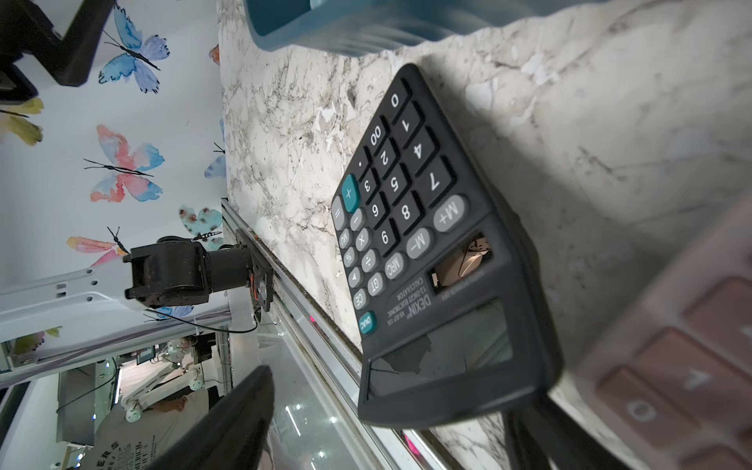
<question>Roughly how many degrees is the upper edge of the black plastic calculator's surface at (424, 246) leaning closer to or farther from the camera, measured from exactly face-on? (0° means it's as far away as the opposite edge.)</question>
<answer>0 degrees.</answer>
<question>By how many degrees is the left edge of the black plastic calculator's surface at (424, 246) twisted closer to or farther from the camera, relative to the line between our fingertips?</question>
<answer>Farther from the camera by 56 degrees.</answer>
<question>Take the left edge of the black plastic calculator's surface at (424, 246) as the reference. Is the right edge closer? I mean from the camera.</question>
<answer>Yep.</answer>
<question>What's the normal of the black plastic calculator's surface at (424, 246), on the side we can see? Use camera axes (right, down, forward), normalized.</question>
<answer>[-0.83, -0.03, -0.55]</answer>
